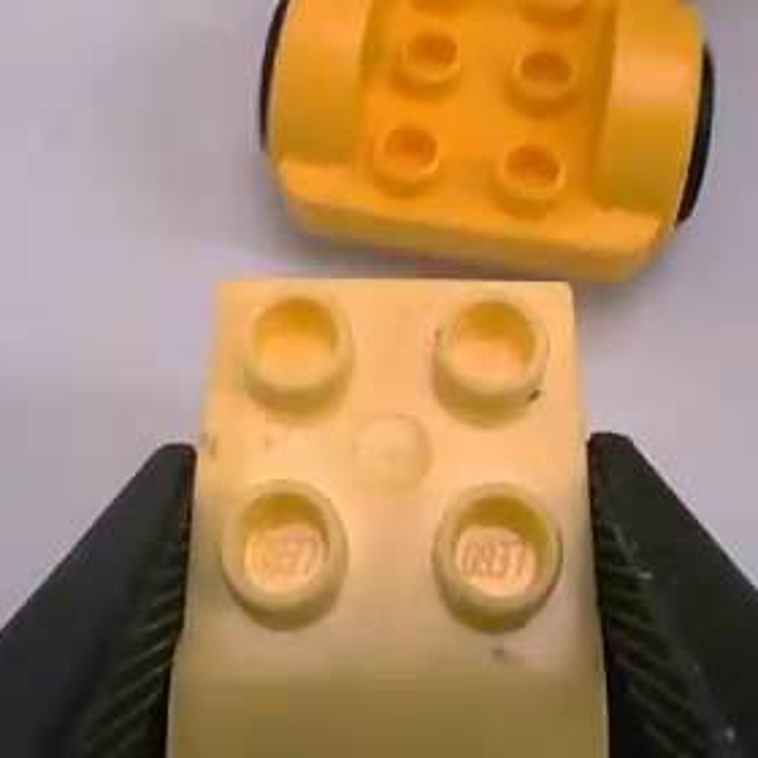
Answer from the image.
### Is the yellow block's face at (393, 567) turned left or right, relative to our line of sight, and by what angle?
1° right

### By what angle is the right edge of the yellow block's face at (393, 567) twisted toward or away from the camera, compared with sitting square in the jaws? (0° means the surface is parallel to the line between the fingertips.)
1° away

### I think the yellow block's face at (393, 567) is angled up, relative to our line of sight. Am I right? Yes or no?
yes

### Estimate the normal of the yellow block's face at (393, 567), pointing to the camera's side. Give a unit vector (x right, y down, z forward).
(0.00, -0.41, -0.91)

